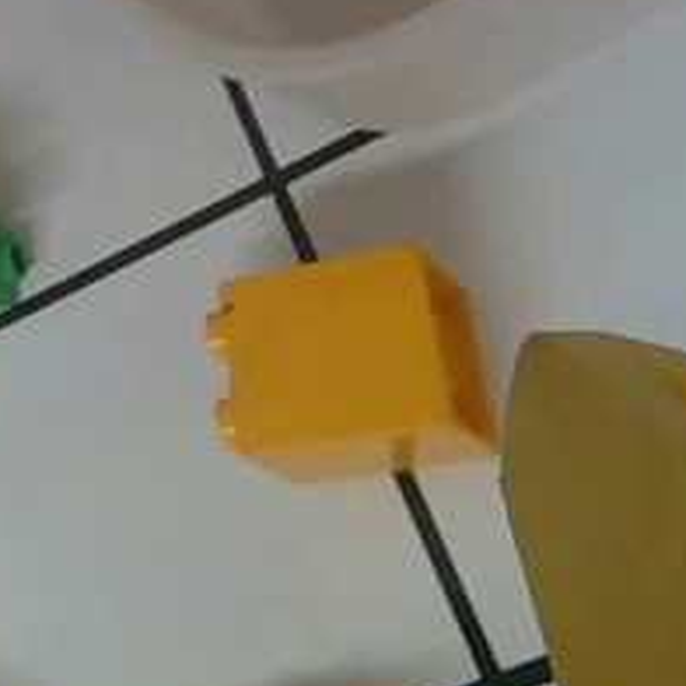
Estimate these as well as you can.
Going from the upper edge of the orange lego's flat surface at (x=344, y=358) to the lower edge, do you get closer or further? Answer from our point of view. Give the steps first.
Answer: Normal (right, down, forward): (-0.31, -0.17, -0.94)
Result: closer
